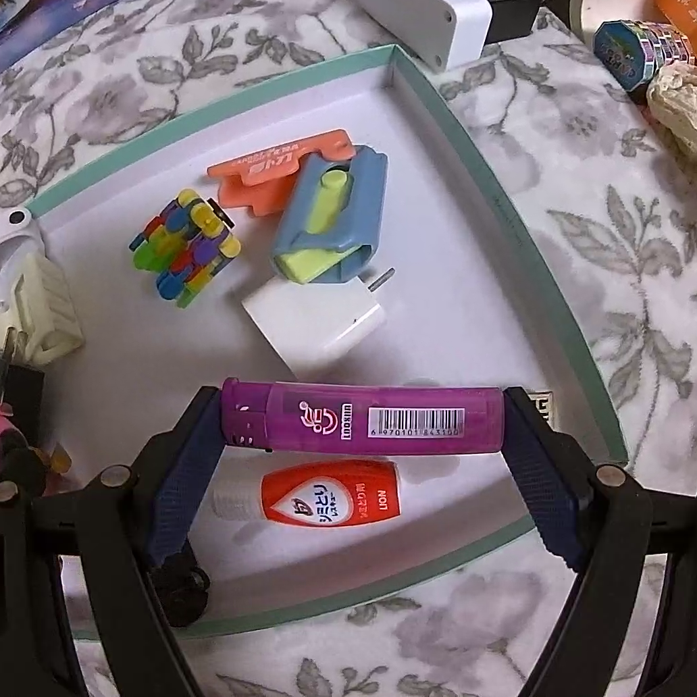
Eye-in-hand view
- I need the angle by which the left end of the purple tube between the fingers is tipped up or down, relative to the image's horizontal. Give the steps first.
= Ends: left <220, 410>; right <503, 422>
Result: 2° up
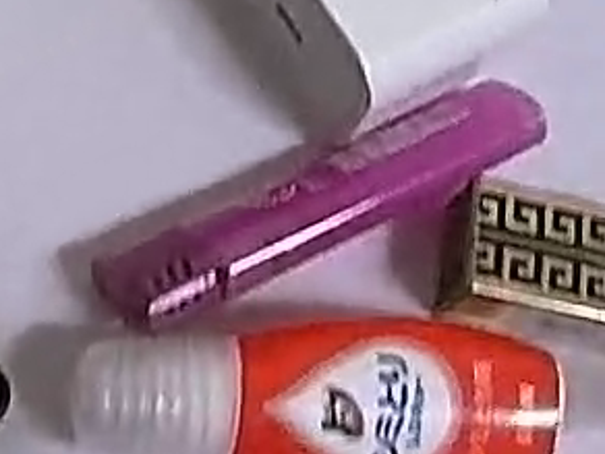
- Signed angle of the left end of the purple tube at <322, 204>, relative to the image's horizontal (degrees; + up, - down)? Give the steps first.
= Ends: left <104, 308>; right <536, 96>
Result: -26
